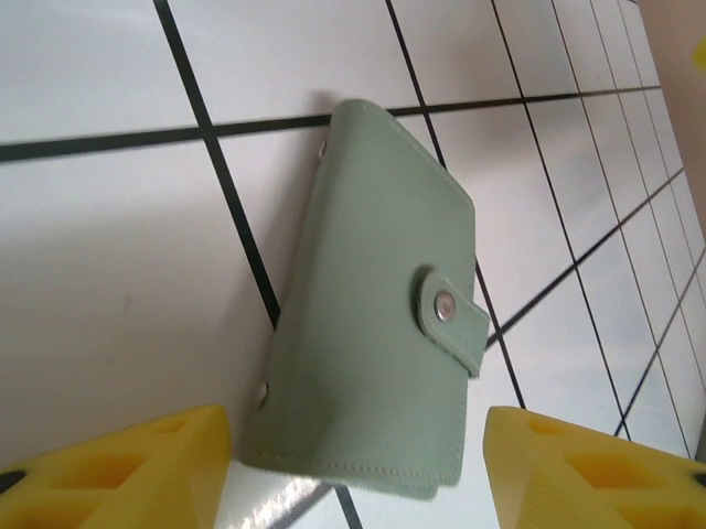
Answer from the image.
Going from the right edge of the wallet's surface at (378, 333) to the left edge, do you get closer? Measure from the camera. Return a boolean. True
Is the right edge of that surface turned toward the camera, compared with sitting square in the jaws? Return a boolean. False
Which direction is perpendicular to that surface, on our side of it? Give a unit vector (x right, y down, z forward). [0.66, -0.16, -0.73]
